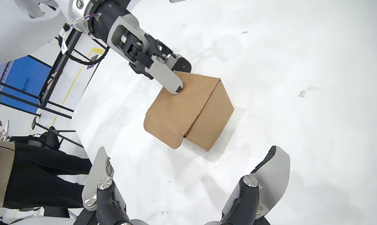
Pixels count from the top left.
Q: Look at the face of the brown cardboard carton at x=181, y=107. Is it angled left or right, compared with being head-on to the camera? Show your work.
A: Normal (right, down, forward): (-0.46, -0.41, -0.78)
Result: Left
